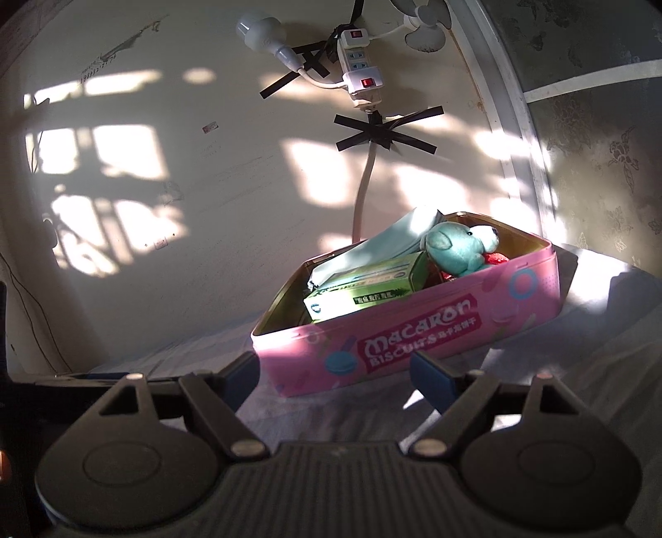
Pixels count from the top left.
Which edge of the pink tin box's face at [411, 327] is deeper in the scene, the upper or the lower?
Lower
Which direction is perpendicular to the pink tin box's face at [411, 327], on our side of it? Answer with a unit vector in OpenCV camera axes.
x=-0.10, y=0.28, z=-0.96
